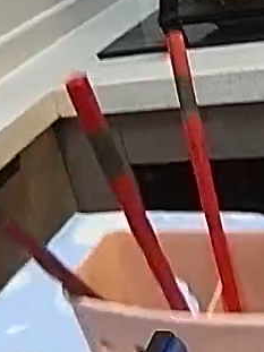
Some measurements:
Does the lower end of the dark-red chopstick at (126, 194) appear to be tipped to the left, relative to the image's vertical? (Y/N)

N

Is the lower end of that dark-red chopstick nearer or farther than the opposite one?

Farther

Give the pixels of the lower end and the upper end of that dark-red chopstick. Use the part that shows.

(183, 313) and (73, 74)

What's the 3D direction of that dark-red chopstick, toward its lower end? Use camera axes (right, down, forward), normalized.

[0.37, 0.83, 0.42]

